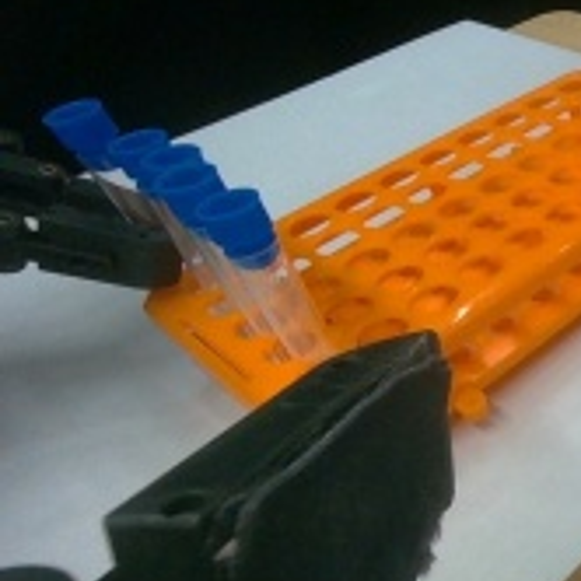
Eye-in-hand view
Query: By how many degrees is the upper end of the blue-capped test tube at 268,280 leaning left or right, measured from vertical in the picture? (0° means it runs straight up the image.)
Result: left by 29°
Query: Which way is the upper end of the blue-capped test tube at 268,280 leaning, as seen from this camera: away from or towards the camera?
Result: towards
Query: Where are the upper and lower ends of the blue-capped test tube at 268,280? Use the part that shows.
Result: 220,193 and 313,361
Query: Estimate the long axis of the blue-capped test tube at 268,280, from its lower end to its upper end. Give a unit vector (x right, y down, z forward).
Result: (-0.32, -0.69, -0.65)
